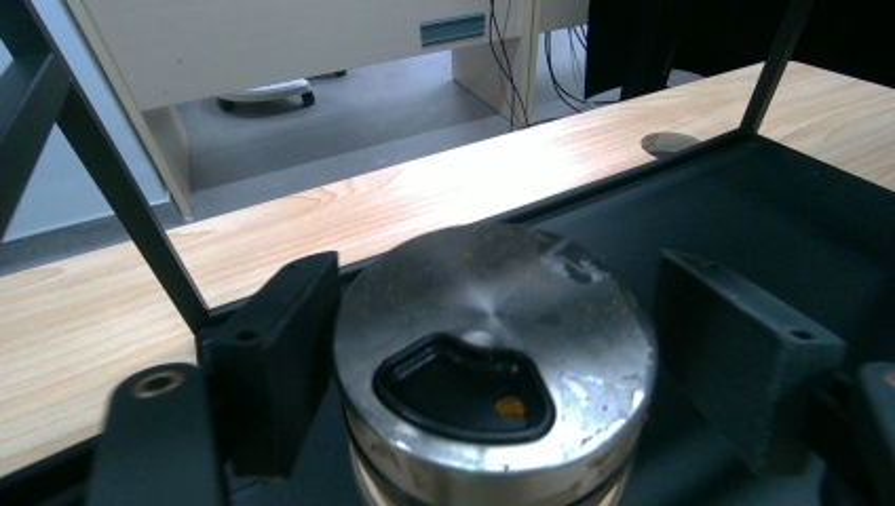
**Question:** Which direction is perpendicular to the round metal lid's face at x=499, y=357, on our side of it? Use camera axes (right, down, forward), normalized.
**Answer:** (-0.01, -0.75, -0.66)

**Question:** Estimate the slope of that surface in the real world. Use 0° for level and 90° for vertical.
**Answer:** 2 deg.

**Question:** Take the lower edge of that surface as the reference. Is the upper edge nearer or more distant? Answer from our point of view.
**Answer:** More distant.

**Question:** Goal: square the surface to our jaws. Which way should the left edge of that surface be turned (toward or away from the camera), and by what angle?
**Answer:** Turn it 1 deg toward the camera.

